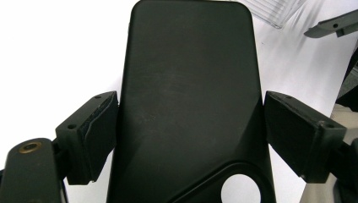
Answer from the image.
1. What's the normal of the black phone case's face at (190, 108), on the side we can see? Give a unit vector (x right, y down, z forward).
[0.01, -0.29, -0.96]
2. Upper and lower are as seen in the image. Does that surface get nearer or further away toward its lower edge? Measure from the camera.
nearer
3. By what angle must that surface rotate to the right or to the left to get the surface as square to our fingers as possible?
turn it 1° left
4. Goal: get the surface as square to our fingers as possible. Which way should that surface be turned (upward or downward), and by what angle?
turn it 34° down
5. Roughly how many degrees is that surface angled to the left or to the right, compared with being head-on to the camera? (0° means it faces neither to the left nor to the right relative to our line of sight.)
4° right
